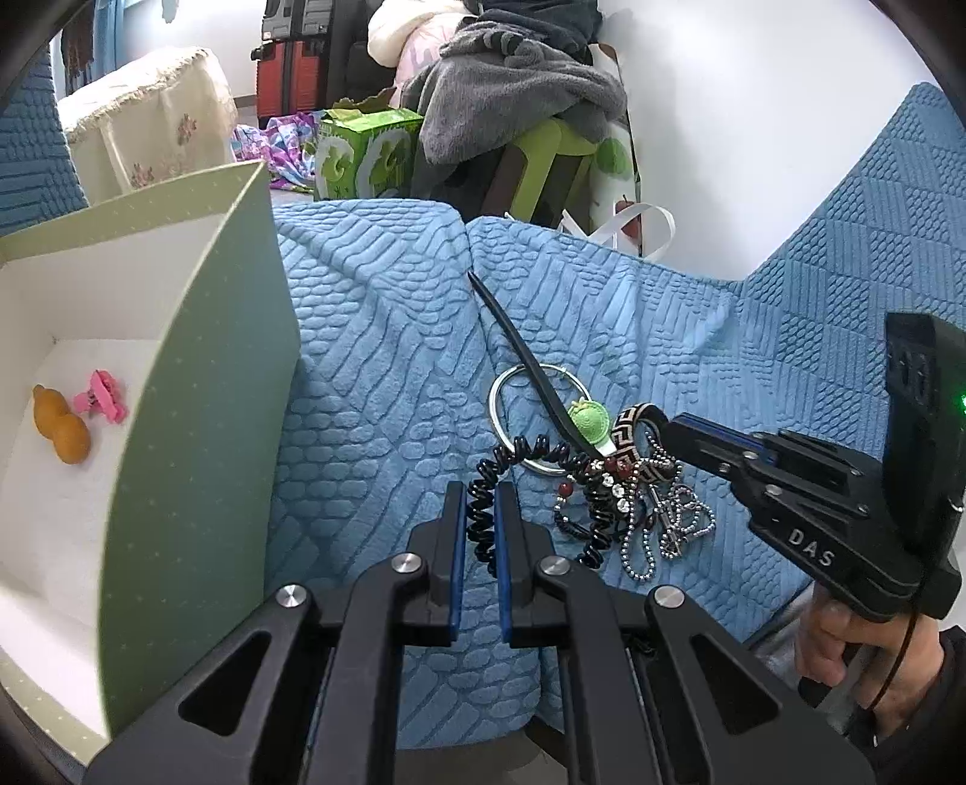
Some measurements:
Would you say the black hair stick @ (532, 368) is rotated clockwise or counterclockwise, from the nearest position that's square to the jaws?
counterclockwise
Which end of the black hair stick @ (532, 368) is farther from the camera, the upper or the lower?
the upper end
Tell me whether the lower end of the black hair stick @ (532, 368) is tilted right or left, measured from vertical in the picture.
right
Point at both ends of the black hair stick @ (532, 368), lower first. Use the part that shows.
(589, 466) and (472, 272)
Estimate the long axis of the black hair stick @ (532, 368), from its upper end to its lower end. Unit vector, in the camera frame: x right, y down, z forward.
x=0.42, y=0.81, z=-0.41
